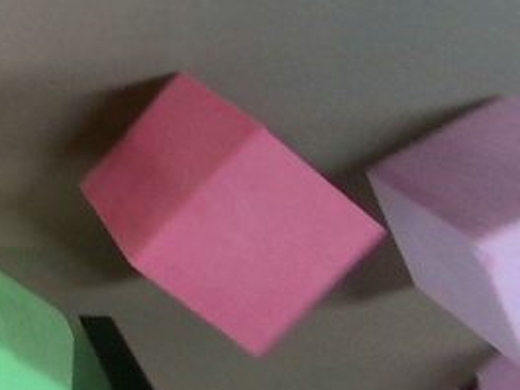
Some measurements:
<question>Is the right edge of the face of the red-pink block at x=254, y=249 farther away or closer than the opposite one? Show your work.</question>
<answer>Normal (right, down, forward): x=0.43, y=0.41, z=-0.80
Result: Farther away</answer>
